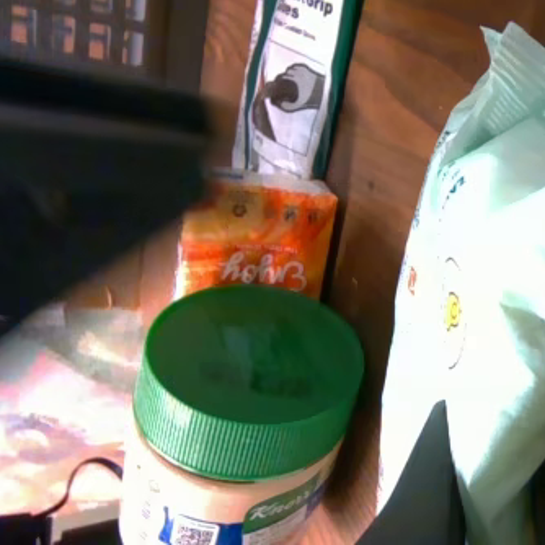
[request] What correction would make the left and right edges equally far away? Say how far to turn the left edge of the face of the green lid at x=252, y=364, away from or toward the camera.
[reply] turn it 6 degrees away from the camera
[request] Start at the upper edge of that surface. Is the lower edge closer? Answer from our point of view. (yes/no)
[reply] yes
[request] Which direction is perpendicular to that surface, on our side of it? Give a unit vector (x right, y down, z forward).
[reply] x=0.12, y=-0.79, z=-0.60
